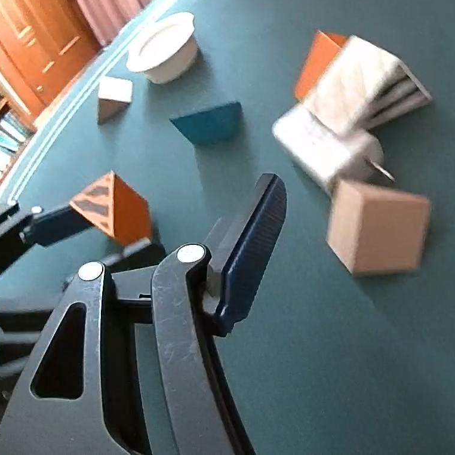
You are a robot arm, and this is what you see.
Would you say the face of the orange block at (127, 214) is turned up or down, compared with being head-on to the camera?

Up

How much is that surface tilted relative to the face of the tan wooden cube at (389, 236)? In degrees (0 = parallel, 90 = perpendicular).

82 degrees

